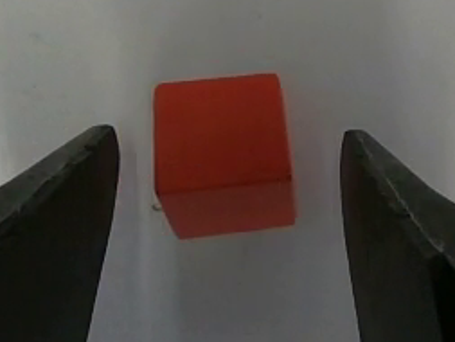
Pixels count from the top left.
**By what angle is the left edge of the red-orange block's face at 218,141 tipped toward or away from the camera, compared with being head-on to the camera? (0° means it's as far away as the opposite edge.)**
3° toward

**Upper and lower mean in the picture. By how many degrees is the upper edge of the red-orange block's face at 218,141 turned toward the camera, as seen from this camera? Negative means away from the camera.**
-21

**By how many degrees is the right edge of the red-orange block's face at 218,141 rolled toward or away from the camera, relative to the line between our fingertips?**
5° away

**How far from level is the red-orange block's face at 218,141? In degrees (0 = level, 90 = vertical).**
39°

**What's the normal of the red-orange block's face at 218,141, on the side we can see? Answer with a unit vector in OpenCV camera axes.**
[0.05, -0.32, -0.95]

